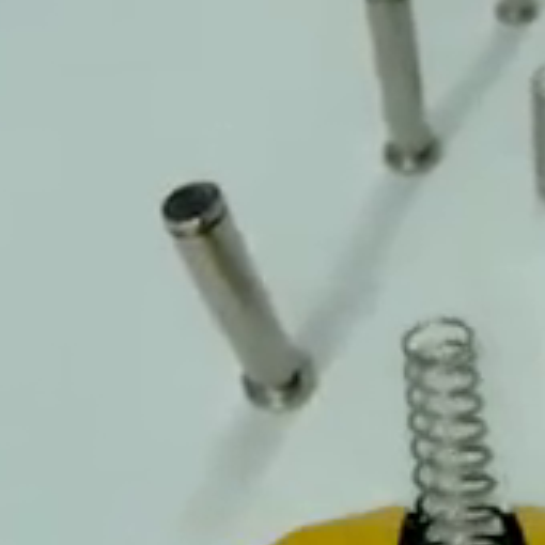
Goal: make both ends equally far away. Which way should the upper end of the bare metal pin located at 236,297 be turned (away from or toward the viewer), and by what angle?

Turn it 48° away from the viewer

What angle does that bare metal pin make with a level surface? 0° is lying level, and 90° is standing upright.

89°

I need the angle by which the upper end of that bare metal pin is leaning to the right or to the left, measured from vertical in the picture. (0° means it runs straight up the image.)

27° left

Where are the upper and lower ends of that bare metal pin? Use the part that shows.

182,186 and 294,406

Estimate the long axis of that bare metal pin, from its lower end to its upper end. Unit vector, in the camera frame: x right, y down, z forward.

[-0.27, -0.64, -0.72]

